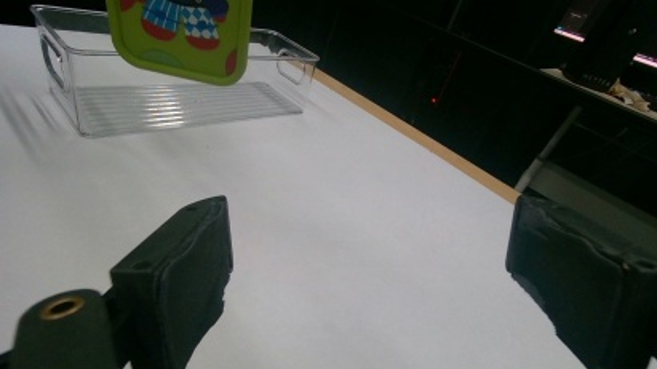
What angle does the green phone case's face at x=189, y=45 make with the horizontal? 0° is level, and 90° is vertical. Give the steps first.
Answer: Normal (right, down, forward): (0.01, 0.62, -0.78)
Up: (0.28, -0.79, -0.54)
Result: 86 degrees
